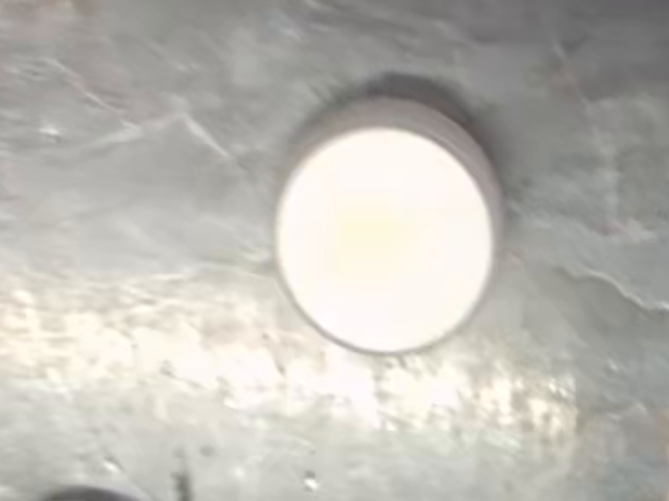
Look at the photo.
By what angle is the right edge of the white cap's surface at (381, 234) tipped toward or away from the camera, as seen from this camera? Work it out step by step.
Normal (right, down, forward): x=-0.08, y=0.25, z=-0.96
Result: 3° toward
